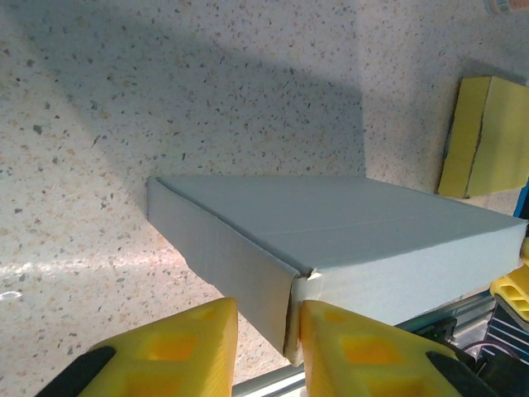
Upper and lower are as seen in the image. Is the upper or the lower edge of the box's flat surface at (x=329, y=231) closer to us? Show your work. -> Normal (right, down, forward): [0.12, -0.96, -0.24]
Result: The lower edge.
